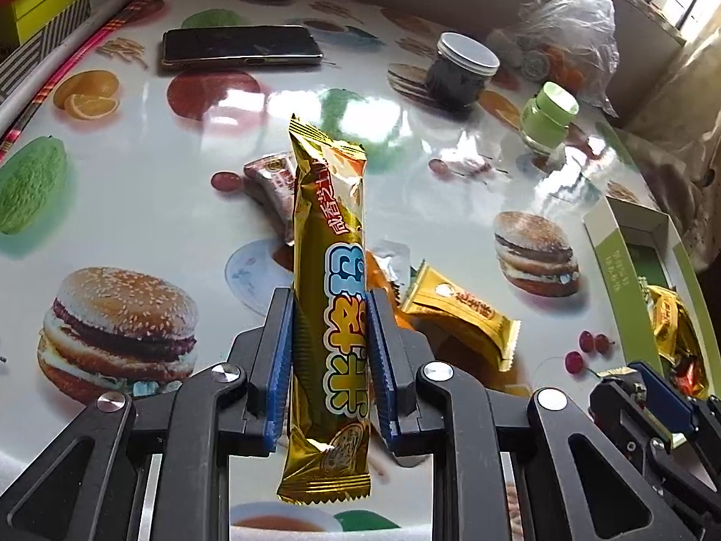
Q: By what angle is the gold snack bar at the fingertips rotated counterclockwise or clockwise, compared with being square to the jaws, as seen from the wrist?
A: 0 degrees
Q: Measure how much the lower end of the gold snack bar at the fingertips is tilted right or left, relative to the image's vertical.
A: 0 degrees
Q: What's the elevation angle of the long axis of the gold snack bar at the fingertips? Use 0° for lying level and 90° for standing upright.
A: 10 degrees
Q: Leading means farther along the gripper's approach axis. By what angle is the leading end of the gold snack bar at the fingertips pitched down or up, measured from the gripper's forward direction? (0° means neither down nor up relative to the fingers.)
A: 46 degrees up
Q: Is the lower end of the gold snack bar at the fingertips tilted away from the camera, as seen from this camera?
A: no
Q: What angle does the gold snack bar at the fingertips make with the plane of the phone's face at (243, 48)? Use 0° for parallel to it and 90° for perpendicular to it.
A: 9 degrees
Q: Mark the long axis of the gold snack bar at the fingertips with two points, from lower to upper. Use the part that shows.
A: (328, 503) and (328, 116)
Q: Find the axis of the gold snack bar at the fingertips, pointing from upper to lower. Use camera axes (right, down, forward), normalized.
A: [0.03, 0.95, -0.32]
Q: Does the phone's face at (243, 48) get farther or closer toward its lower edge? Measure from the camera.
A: closer
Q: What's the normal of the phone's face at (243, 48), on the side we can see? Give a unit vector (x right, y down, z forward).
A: [0.28, -0.46, -0.84]
